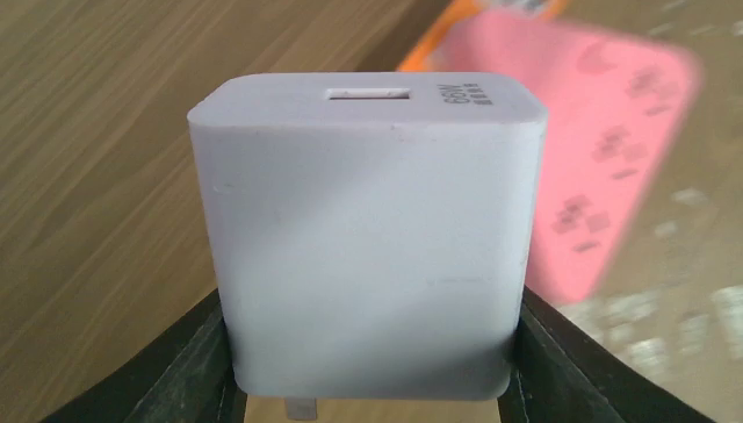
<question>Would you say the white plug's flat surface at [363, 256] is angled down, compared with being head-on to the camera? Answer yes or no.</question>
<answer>Yes.</answer>
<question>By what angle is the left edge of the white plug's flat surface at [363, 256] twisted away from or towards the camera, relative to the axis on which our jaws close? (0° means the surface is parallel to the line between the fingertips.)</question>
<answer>Away from the camera by 2 degrees.</answer>
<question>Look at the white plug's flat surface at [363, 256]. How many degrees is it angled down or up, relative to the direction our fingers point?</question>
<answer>Up by 5 degrees.</answer>
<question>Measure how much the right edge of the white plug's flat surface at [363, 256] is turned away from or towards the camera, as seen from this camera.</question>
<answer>Towards the camera by 3 degrees.</answer>
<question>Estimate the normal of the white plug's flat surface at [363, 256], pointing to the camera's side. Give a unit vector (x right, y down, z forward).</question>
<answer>(-0.03, 0.47, -0.88)</answer>
